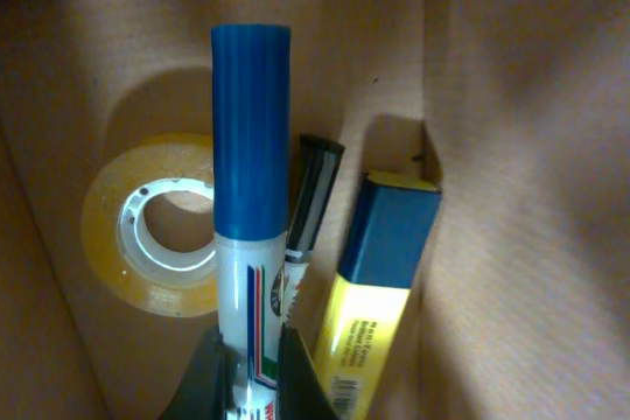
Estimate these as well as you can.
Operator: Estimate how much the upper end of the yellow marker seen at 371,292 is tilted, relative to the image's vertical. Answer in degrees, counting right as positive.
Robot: 16
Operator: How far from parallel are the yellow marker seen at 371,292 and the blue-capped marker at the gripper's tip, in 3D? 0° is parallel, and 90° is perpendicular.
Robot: 12°
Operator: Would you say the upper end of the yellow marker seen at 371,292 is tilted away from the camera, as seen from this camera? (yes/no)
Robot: no
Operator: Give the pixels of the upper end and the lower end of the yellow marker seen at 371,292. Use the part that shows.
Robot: 404,176 and 335,415
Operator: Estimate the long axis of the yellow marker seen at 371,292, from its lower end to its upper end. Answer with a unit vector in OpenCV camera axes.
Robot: (0.18, -0.92, -0.36)
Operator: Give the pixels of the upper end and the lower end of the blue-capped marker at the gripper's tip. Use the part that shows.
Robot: 254,24 and 251,418
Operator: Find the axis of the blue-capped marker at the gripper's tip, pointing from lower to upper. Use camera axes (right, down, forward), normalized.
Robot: (0.04, -0.98, -0.21)
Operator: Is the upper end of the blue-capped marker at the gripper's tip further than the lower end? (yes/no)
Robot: no
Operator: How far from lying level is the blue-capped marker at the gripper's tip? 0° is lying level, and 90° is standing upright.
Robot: 7°
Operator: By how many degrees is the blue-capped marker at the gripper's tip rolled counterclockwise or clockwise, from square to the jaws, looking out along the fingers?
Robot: 0°
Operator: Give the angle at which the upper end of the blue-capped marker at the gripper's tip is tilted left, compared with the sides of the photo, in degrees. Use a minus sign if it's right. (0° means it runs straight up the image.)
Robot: 0
